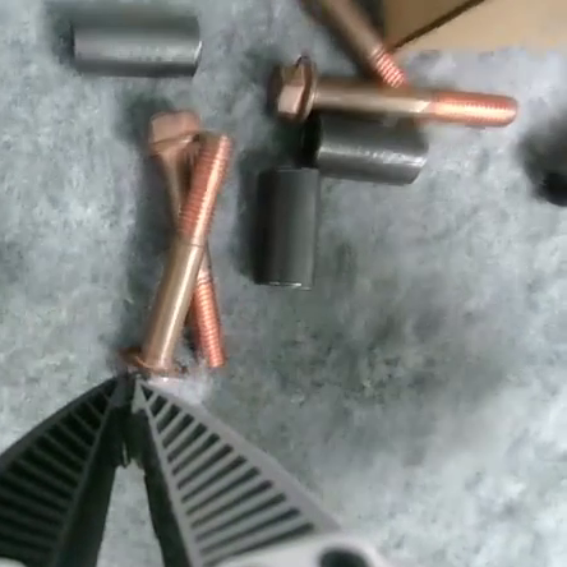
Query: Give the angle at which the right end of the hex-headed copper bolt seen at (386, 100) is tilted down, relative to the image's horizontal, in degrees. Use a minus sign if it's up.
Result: 6
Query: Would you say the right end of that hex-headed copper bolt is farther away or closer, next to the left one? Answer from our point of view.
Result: farther away
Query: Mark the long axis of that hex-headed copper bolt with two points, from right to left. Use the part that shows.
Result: (516, 114) and (270, 89)
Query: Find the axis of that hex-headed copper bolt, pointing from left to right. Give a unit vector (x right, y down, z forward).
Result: (0.93, 0.04, 0.37)
